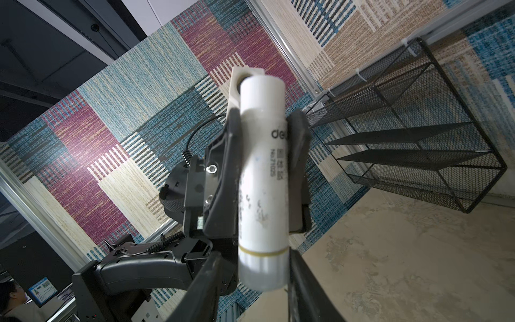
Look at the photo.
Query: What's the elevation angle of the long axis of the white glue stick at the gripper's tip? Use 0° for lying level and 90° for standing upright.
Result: 51 degrees
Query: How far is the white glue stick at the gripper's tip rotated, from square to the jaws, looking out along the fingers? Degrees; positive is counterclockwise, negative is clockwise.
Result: 0
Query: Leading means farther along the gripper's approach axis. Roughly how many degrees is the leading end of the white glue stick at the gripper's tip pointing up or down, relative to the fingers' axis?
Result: 62 degrees up
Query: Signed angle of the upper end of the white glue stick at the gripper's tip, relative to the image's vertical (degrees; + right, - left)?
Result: 0
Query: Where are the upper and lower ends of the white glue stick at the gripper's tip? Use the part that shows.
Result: (263, 75) and (264, 291)
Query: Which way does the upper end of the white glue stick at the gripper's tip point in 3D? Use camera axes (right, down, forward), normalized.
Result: (-0.01, -1.00, 0.00)
